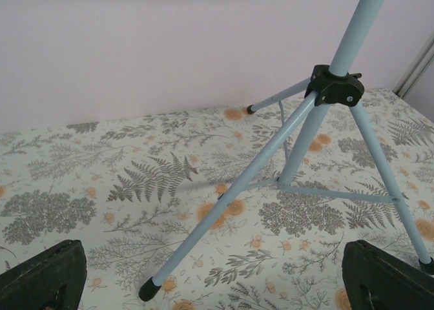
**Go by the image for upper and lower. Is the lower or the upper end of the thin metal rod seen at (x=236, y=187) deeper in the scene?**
Lower

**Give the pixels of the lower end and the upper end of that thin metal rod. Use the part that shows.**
(x=154, y=283) and (x=317, y=93)

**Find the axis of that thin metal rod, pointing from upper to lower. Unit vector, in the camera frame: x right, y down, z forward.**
[-0.63, 0.76, 0.13]

